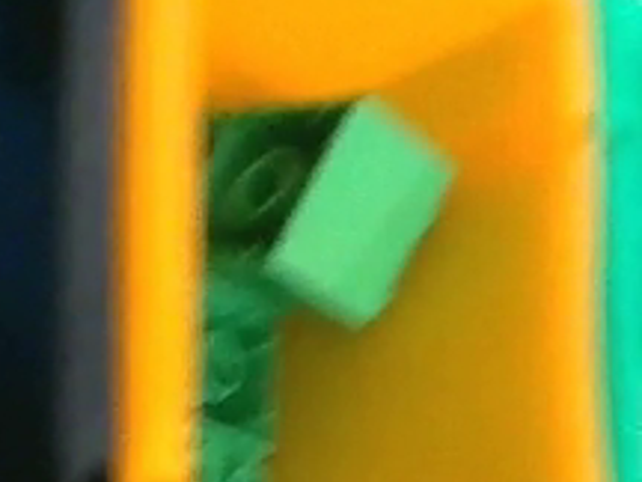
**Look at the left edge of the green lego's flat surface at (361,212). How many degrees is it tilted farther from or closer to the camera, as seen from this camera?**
closer by 47 degrees

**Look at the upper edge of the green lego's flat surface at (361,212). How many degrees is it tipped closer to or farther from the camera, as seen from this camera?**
farther by 2 degrees

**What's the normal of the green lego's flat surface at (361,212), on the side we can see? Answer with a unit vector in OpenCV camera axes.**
(0.72, -0.01, -0.70)

